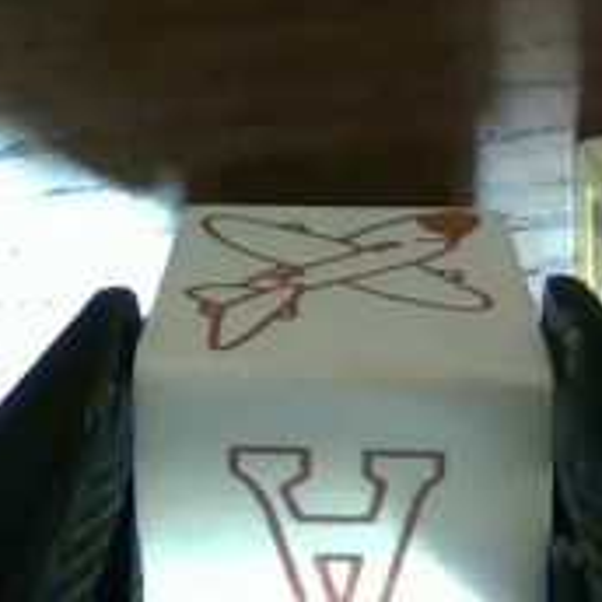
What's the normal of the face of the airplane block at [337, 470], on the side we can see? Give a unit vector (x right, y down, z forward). x=-0.03, y=0.41, z=-0.91
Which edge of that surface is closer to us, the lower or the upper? Upper.
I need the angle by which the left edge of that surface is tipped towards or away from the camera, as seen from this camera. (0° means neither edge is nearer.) 0 deg.
